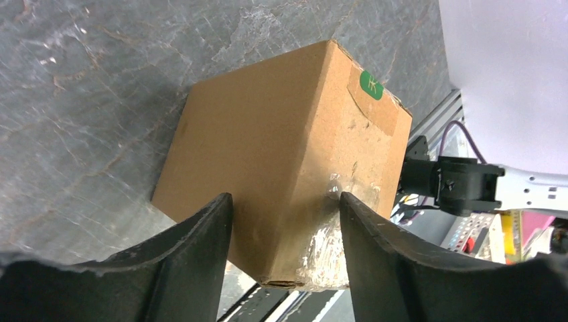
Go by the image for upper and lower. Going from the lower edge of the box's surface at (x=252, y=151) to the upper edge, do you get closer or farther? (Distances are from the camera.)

Farther

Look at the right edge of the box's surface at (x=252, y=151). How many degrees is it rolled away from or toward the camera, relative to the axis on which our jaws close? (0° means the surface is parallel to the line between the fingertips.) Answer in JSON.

{"direction": "toward", "degrees": 46}

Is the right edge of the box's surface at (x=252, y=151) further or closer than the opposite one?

Closer

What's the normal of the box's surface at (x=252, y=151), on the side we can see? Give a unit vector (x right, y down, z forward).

(-0.73, -0.28, -0.62)

